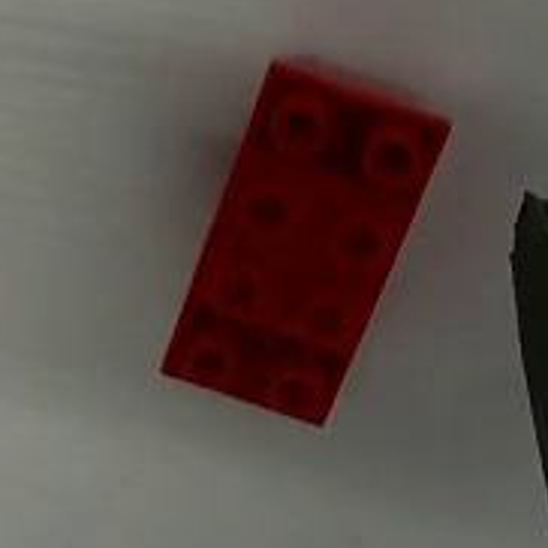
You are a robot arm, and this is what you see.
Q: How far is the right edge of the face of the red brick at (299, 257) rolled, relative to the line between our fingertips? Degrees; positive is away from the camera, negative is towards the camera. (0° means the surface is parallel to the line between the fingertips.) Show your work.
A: Normal (right, down, forward): x=-0.11, y=0.40, z=-0.91
Line between the fingertips: x=1.00, y=0.01, z=-0.01
Result: -6
